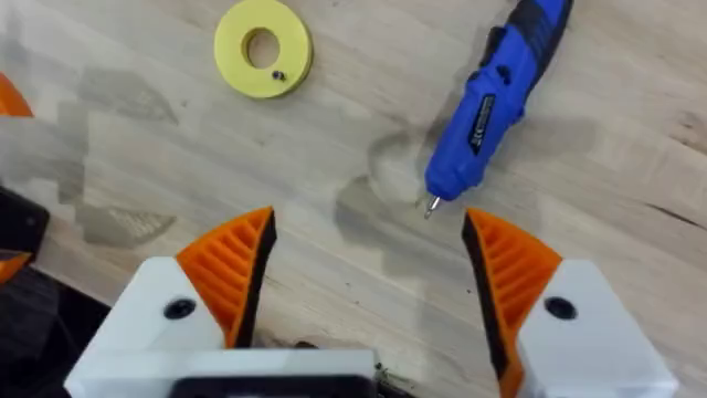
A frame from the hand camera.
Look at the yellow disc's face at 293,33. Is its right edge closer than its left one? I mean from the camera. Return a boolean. true
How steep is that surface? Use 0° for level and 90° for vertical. 1 degree
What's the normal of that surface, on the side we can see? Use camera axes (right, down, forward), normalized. (-0.11, 0.17, -0.98)
